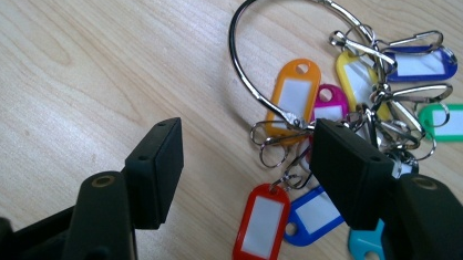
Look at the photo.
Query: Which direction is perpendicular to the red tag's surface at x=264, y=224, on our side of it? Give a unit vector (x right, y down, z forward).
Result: (-0.02, -0.12, -0.99)
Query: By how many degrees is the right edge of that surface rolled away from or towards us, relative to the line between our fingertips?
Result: towards by 2°
